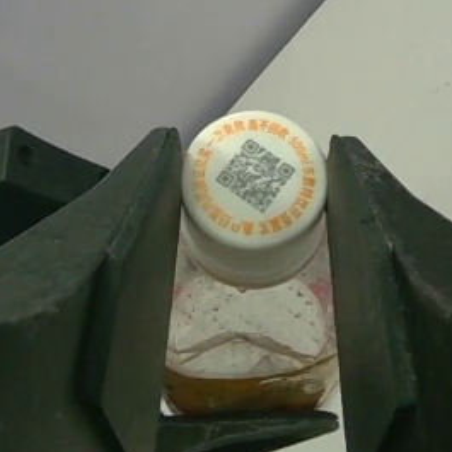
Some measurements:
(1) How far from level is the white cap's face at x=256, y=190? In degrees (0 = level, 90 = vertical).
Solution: 24 deg.
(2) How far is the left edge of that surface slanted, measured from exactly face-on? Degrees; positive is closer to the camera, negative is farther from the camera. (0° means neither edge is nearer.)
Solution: 0
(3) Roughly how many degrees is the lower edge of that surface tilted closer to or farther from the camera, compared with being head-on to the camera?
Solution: Closer by 21 deg.
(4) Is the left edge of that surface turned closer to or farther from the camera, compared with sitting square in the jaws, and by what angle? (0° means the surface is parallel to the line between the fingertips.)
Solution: 0 deg.
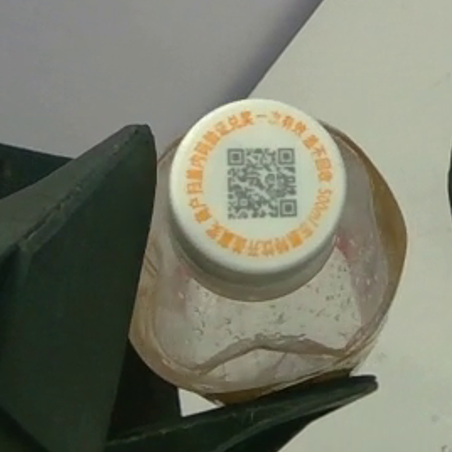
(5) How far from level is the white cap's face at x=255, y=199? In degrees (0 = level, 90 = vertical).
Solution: 32 deg.
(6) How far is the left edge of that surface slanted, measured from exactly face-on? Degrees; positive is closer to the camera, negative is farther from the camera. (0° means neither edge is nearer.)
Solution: 5
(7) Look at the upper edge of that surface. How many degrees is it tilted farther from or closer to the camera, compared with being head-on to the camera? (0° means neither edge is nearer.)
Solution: Farther by 20 deg.
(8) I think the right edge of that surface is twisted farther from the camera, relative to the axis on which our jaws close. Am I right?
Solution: Yes.
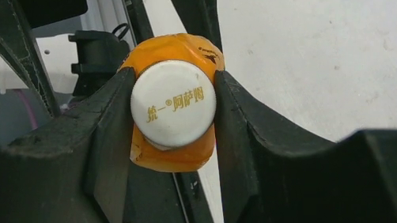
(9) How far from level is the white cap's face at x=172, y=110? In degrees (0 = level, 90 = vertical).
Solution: 24 deg.
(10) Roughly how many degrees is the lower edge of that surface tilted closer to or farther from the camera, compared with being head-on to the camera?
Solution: Farther by 1 deg.
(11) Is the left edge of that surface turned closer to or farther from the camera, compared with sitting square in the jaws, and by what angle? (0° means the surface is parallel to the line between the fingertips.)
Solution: Farther by 2 deg.
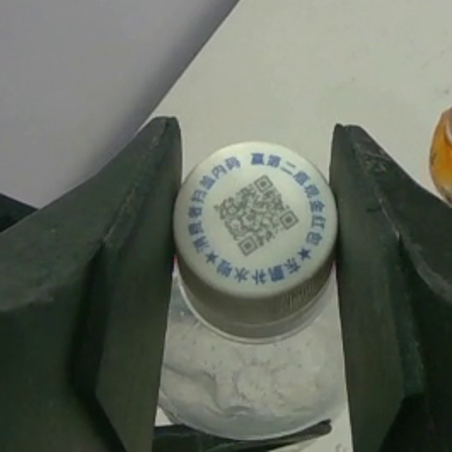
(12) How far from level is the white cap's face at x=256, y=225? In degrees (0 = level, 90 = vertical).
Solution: 22 deg.
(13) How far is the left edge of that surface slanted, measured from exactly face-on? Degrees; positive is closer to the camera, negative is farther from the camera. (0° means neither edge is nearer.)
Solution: 0
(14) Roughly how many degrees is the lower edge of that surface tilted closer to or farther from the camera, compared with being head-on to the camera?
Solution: Closer by 26 deg.
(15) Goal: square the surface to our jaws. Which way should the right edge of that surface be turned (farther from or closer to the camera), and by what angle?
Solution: 0 deg.
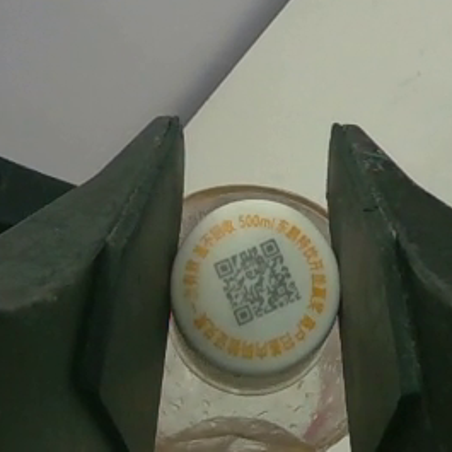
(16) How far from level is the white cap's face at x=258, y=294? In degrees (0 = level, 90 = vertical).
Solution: 29 deg.
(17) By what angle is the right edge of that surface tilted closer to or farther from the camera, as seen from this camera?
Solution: 0 deg.
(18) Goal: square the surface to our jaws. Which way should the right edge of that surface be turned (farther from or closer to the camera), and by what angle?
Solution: Turn it closer to the camera by 1 deg.
